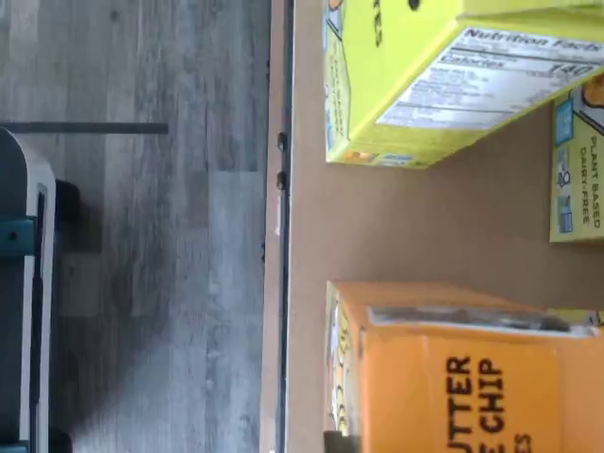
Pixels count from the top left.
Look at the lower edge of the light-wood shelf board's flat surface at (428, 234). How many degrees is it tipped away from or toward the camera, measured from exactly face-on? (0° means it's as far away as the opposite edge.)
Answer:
Toward the camera by 6 degrees.
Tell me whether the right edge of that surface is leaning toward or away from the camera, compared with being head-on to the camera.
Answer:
Away from the camera.
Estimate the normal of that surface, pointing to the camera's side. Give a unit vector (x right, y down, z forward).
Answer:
x=0.07, y=-0.11, z=-0.99
